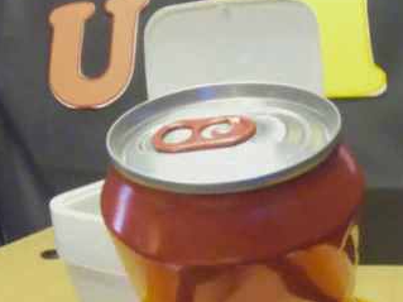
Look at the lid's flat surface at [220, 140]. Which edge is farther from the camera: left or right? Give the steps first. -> Normal (right, down, forward): [-0.16, -0.80, -0.57]
Result: left
